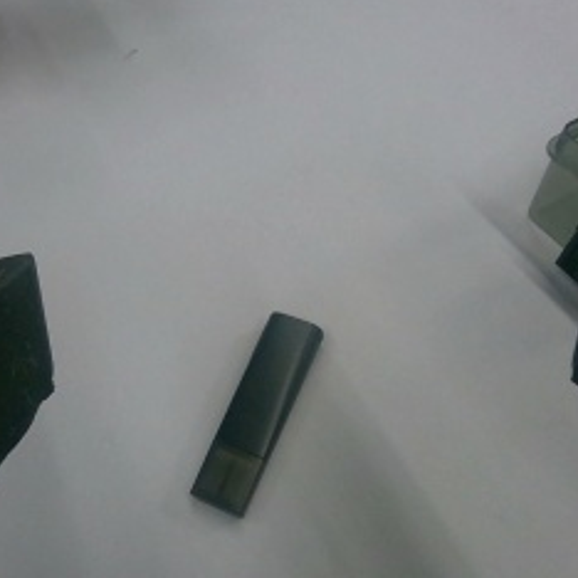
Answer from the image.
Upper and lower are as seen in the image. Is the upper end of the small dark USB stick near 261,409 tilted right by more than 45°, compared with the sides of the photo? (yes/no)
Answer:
no
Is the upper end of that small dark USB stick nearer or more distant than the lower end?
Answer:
more distant
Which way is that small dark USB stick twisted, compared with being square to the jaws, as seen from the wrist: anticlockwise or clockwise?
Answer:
clockwise
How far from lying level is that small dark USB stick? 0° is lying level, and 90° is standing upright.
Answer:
2°
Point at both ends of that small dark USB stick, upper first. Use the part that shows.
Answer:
302,318 and 216,507
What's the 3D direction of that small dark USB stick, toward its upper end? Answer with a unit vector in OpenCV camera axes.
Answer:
[0.38, -0.80, 0.46]
